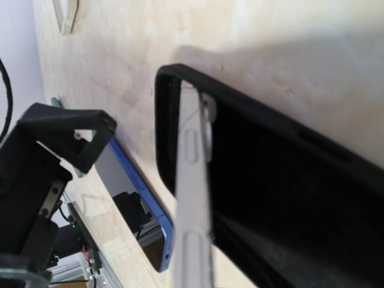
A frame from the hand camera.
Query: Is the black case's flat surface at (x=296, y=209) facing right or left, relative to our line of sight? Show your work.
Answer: Normal (right, down, forward): [-0.82, 0.25, -0.51]
Result: Left.
